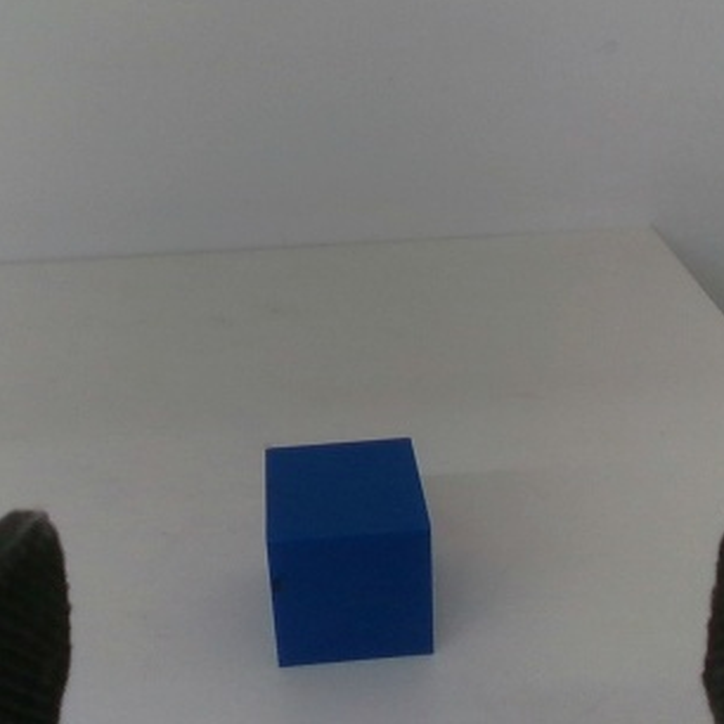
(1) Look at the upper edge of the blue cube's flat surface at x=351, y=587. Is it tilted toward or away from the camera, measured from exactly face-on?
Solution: Toward.
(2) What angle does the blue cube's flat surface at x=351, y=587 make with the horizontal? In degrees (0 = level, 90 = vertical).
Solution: 88 deg.
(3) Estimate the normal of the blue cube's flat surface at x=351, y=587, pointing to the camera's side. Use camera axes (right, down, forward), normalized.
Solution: x=0.10, y=0.49, z=-0.87
